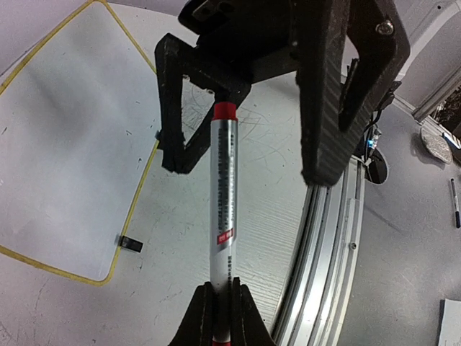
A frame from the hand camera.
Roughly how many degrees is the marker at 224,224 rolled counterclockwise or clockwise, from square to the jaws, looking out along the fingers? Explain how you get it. Ends: upper 226,102; lower 221,345
Axis, lower to upper (right, down, forward): x=0.02, y=-0.99, z=0.11
Fingers: x=-0.02, y=-0.45, z=0.89
Result: clockwise by 2 degrees
